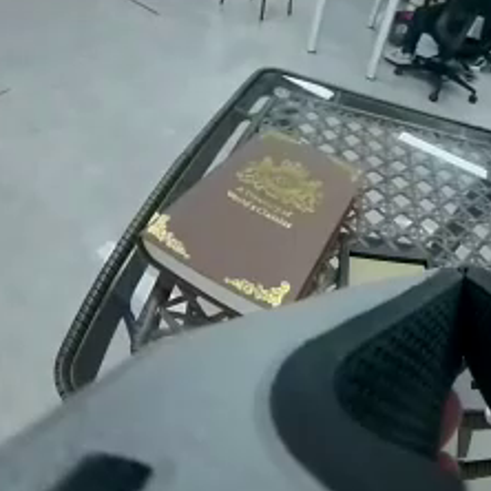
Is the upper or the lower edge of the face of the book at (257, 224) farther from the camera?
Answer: the upper edge
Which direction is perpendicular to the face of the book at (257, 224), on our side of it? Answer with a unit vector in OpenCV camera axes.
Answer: (-0.01, -0.58, -0.82)
